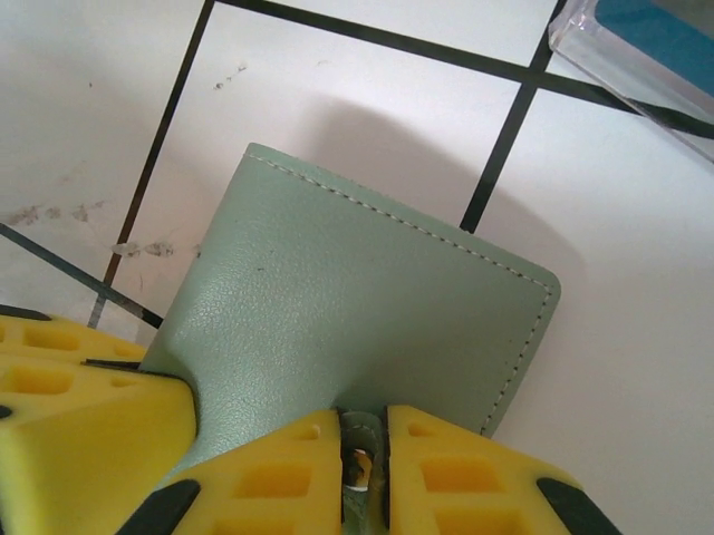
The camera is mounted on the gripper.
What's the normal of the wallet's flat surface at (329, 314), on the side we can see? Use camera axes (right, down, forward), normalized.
(-0.06, 0.10, -0.99)
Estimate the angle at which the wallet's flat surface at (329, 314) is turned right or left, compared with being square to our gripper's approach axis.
3° left
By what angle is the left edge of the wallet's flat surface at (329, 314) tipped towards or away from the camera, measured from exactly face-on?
7° away
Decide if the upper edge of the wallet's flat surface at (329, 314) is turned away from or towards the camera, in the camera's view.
Towards
